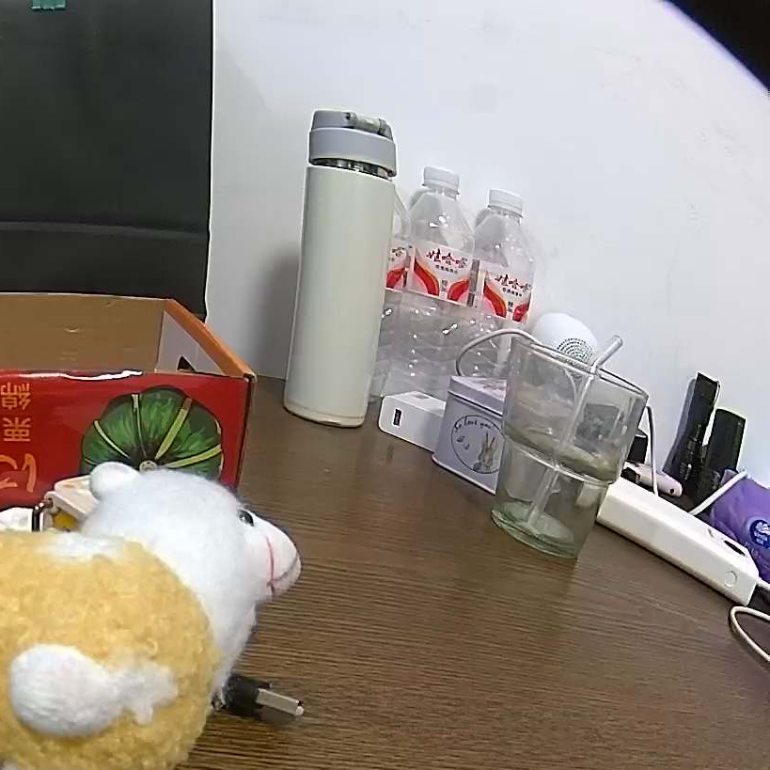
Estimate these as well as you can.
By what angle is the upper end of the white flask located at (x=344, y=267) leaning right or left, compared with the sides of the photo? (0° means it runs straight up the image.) 7° right
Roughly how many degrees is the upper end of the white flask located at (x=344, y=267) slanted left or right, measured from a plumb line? 1° right
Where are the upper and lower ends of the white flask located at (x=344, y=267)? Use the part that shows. (x=358, y=112) and (x=319, y=424)
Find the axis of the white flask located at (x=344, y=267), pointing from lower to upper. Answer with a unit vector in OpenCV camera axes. x=0.24, y=-0.96, z=-0.17
